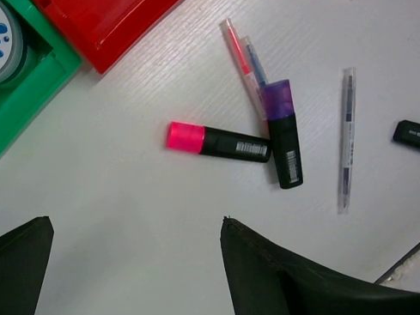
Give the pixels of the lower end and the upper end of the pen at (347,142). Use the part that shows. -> (344,213) and (350,68)
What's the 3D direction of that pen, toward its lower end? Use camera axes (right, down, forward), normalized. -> x=0.04, y=0.99, z=0.13
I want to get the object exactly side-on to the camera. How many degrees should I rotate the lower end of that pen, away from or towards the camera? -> turn it towards the camera by 6°
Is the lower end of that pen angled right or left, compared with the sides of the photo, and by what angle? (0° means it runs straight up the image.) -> left by 2°
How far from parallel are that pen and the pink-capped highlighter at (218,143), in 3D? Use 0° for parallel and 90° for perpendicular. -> 76°
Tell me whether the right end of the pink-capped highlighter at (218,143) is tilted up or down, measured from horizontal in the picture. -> down
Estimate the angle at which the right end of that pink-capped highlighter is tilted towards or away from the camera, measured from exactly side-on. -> away from the camera by 22°
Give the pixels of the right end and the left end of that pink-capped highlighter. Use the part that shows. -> (270,152) and (167,135)
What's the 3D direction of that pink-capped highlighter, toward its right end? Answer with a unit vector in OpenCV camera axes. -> x=0.92, y=0.15, z=0.35
